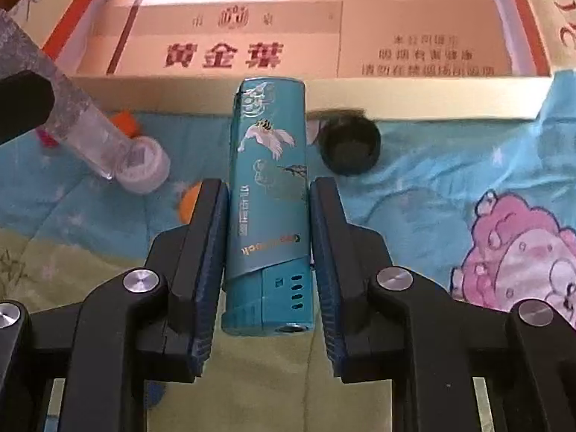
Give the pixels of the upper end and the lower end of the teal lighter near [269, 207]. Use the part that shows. [271, 77] and [268, 335]
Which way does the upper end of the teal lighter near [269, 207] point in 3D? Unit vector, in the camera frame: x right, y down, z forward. [-0.01, -0.93, 0.38]
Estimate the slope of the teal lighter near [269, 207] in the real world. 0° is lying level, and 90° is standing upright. 3°.
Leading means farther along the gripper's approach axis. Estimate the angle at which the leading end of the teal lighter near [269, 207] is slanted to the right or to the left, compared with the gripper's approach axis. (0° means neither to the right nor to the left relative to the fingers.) 1° to the right.
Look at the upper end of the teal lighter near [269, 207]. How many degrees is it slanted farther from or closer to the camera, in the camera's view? 25° farther from the camera.
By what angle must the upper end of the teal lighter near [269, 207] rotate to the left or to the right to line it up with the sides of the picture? Turn it 1° to the left.
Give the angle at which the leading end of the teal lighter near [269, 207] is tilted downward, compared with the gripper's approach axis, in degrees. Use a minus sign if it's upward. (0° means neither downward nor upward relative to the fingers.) -35
